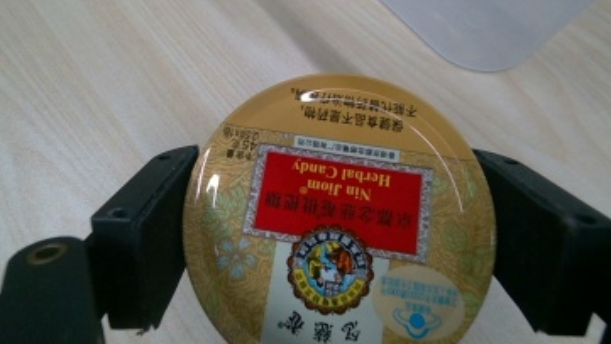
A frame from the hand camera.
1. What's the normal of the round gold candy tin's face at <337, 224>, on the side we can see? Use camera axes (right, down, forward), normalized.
x=0.00, y=-0.13, z=-0.99
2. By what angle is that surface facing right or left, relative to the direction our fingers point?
left by 2 degrees
